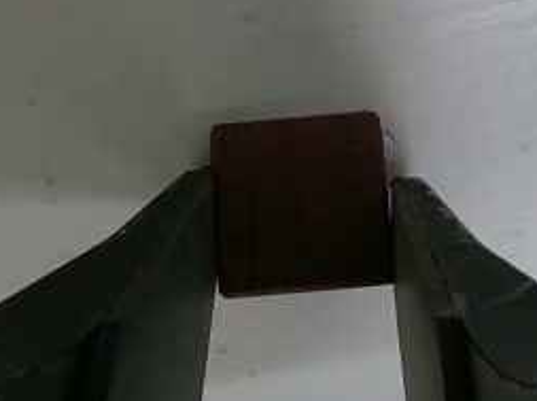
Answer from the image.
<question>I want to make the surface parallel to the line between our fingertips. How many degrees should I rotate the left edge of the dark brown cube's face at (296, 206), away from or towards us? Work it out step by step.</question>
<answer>Normal (right, down, forward): [-0.08, 0.16, -0.98]
Line between the fingertips: [1.00, 0.00, -0.08]
Result: 0 degrees.</answer>
